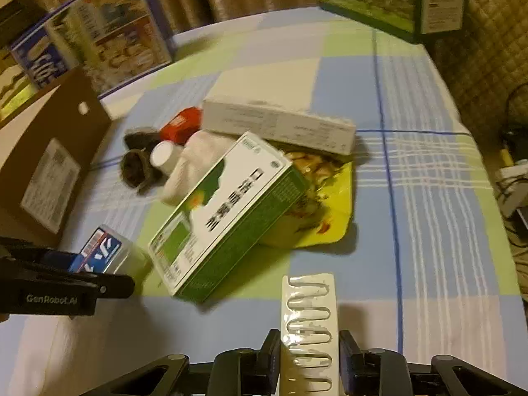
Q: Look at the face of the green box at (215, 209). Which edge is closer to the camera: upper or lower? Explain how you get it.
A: Normal (right, down, forward): (-0.48, -0.44, -0.76)
Result: Lower
